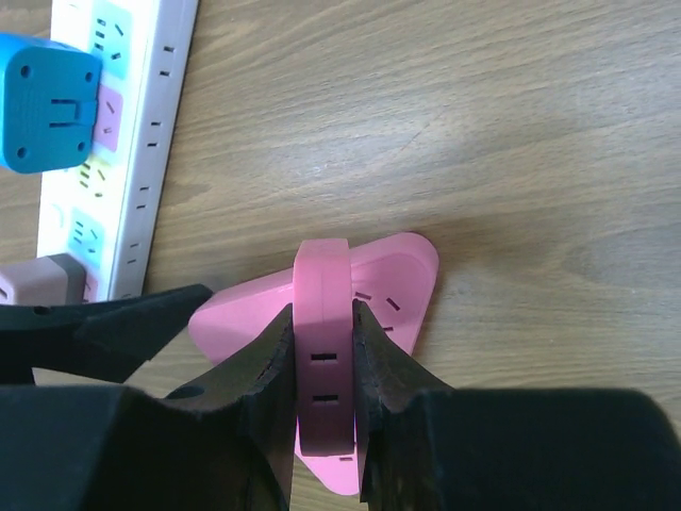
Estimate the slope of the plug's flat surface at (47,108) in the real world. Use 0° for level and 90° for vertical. 80 deg
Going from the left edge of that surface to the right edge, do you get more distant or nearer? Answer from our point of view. more distant
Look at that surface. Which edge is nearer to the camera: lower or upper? upper
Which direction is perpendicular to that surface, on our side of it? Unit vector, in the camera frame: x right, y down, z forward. [0.90, 0.42, -0.12]
